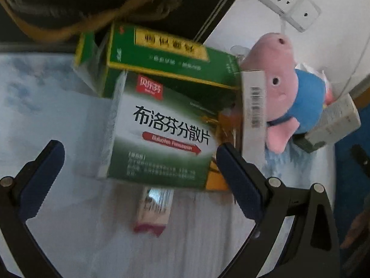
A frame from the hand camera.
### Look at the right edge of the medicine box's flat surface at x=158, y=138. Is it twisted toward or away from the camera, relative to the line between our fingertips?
away

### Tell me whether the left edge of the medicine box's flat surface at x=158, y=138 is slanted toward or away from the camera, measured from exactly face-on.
toward

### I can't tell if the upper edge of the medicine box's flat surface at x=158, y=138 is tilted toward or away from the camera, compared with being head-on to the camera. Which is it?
away

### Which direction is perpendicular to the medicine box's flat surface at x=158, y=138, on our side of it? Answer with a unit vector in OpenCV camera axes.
(0.68, -0.18, -0.71)

